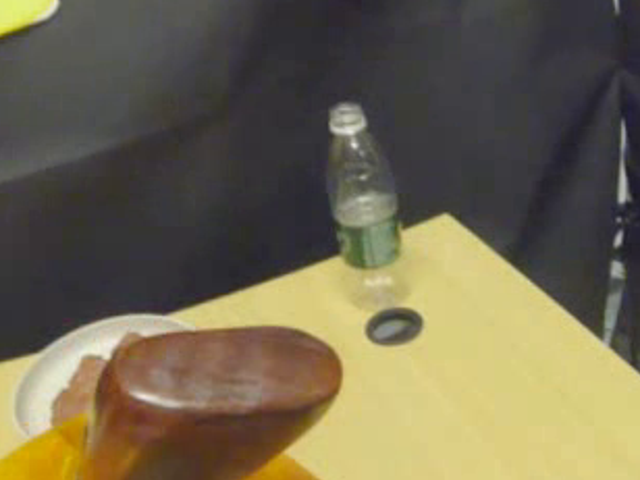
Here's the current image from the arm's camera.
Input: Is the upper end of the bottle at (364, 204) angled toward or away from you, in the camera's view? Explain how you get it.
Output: Ends: upper (344, 103); lower (379, 307)
Axis, lower to upper (right, down, forward): (-0.16, -0.91, -0.37)
Result: toward me
